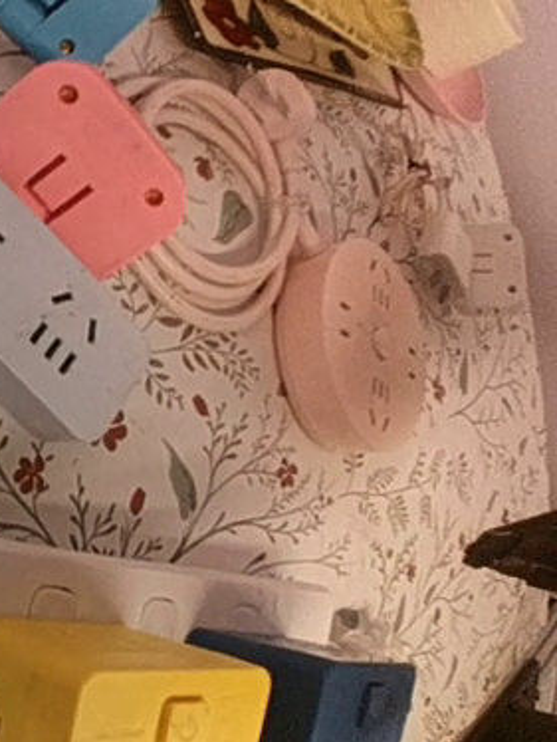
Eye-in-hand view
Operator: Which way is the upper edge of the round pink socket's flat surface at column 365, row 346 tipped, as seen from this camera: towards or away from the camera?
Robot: Away.
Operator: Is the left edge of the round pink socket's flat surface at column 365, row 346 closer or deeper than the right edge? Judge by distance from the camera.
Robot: Closer.
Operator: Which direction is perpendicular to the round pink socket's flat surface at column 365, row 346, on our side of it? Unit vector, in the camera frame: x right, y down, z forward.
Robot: [0.78, -0.12, -0.61]
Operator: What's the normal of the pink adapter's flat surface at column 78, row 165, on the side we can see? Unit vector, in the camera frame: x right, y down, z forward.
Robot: [0.08, 0.50, -0.86]
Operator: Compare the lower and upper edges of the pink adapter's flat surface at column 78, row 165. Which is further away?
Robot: Lower.
